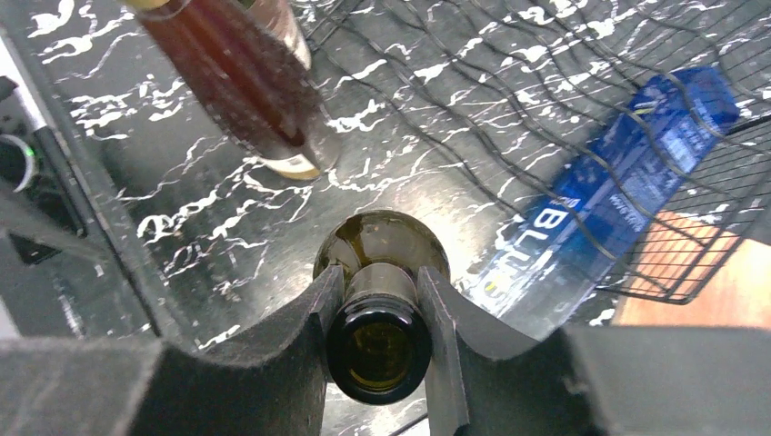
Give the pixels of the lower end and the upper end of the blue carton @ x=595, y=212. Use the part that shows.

x=499, y=325 and x=716, y=70

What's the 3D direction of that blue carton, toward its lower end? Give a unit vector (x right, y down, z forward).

[-0.66, 0.75, -0.03]

